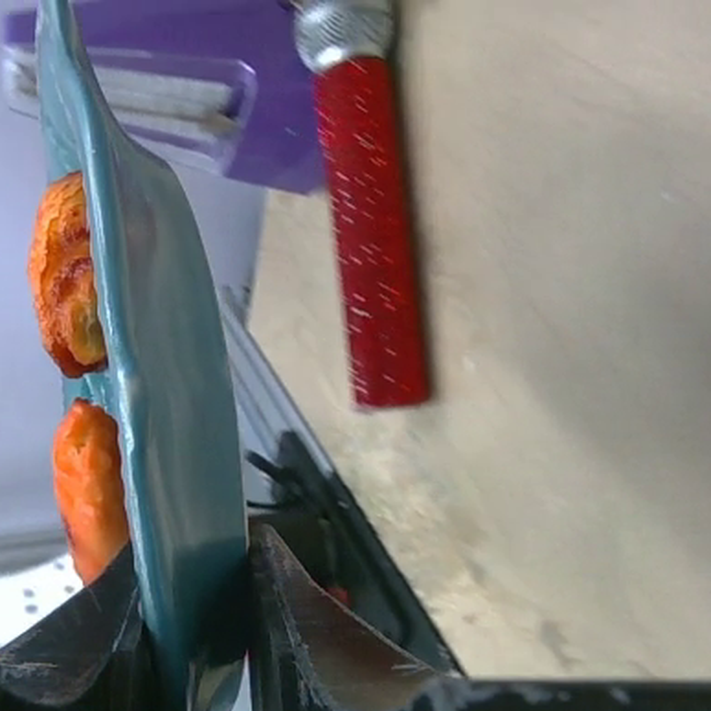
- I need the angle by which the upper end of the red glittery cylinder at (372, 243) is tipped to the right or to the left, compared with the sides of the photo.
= 7 degrees left
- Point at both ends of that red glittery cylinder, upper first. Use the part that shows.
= (349, 61) and (393, 407)
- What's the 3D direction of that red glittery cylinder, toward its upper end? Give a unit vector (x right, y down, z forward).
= (-0.13, -0.99, 0.06)
